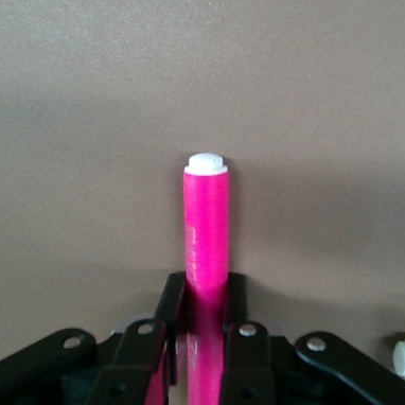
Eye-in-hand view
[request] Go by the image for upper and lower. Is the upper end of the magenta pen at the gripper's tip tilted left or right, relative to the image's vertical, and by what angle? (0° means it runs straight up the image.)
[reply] 0°
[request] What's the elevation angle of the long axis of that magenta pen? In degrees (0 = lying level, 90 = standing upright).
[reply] 0°
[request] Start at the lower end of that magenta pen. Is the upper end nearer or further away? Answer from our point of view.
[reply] Nearer
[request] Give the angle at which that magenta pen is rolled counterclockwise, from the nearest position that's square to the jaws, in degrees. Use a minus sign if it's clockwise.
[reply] -1
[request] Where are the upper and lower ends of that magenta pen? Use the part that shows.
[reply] (x=205, y=153) and (x=205, y=404)
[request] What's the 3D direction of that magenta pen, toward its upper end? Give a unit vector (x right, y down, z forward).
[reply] (0.00, -0.97, -0.24)
